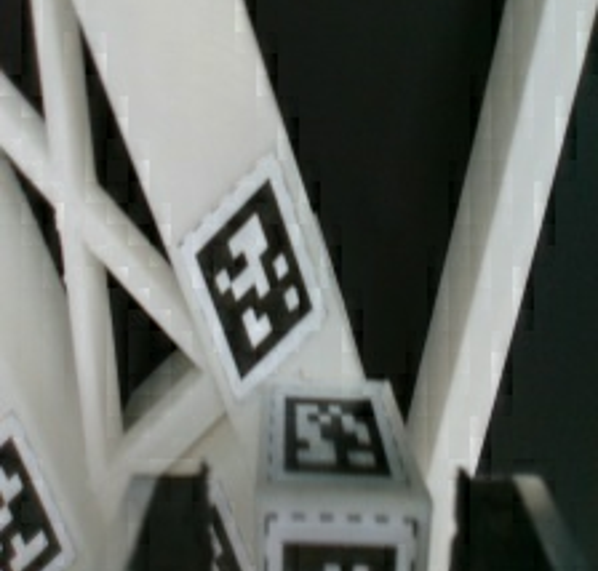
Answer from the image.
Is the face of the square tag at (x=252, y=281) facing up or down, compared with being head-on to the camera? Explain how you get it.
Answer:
Normal (right, down, forward): [0.02, 0.26, -0.97]
Result: down
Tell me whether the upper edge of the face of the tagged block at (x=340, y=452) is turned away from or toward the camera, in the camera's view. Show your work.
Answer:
Normal (right, down, forward): [0.03, -0.96, -0.27]
Result: away
